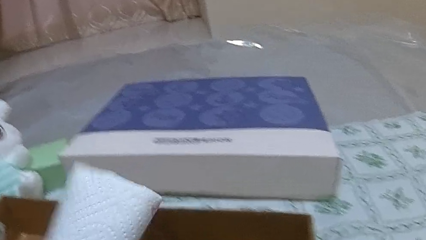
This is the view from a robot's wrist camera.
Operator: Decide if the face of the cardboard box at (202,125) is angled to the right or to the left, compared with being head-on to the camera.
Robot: left
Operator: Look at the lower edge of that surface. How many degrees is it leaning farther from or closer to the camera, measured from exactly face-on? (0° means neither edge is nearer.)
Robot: 64 deg closer
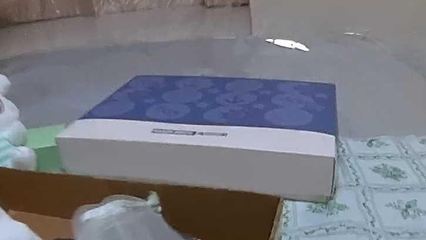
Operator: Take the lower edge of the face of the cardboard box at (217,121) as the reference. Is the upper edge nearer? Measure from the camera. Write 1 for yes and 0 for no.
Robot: 0
